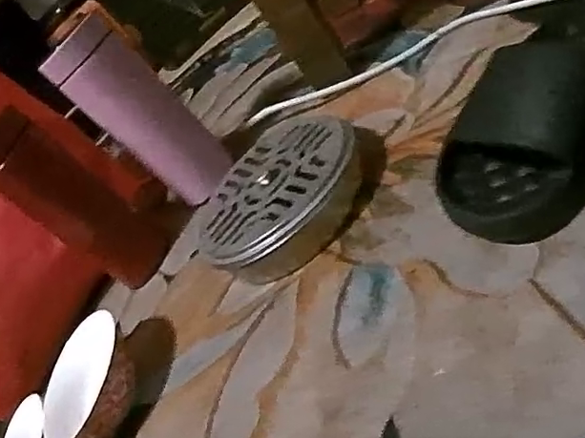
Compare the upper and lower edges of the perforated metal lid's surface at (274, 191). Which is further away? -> upper
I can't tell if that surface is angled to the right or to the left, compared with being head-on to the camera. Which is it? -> left
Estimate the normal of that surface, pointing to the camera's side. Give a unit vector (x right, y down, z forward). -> x=-0.59, y=-0.61, z=-0.53
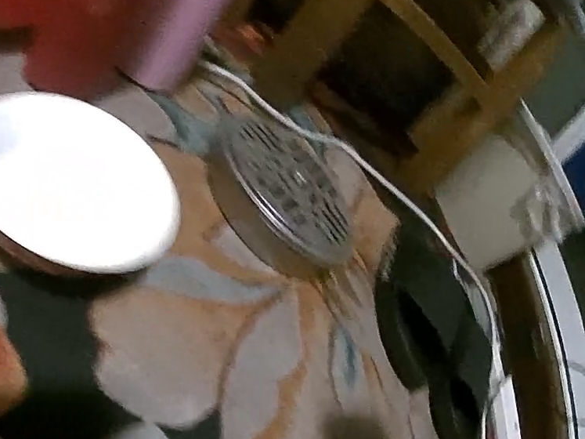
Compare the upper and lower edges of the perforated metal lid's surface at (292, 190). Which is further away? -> upper
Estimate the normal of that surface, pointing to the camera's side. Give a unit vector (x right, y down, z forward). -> x=0.66, y=-0.57, z=-0.49
